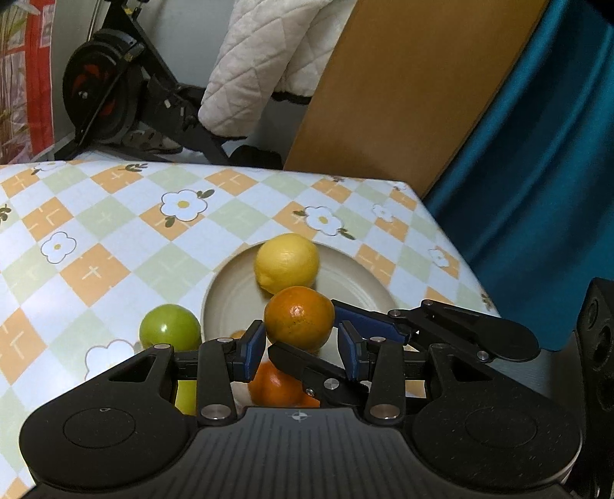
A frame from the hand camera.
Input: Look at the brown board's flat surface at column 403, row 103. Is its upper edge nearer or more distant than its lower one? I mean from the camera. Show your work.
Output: Normal (right, down, forward): [-0.14, 0.69, -0.71]
Result: nearer
